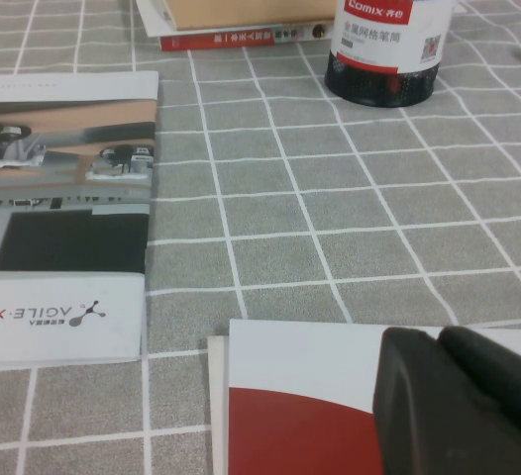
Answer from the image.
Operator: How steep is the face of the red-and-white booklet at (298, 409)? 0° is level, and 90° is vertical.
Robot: 1 degree.
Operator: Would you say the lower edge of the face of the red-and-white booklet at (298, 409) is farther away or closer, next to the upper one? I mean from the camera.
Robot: Closer.
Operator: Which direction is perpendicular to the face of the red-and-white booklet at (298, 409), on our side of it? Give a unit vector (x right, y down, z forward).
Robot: x=0.05, y=-0.77, z=-0.64
